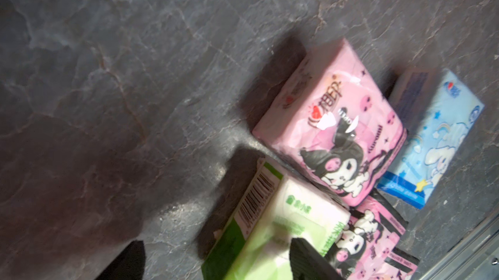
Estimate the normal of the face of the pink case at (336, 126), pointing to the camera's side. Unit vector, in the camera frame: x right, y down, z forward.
x=0.39, y=0.26, z=-0.88
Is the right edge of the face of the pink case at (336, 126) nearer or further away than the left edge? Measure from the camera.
Further away.
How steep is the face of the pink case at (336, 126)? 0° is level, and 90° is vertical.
3 degrees.
